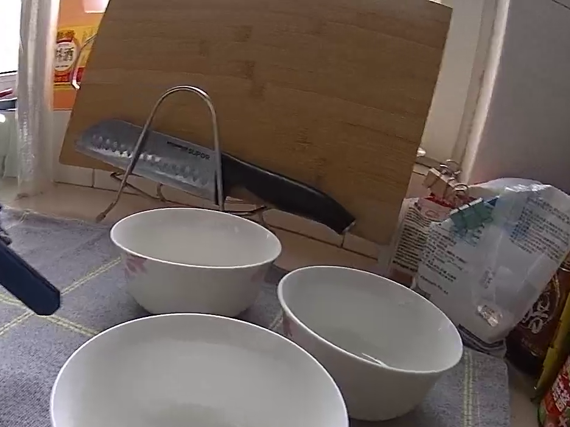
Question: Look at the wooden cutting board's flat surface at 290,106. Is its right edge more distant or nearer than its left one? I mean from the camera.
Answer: Nearer

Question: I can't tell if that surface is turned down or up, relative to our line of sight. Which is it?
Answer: Up

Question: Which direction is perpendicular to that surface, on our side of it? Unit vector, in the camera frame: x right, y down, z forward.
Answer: x=-0.22, y=-0.10, z=-0.97

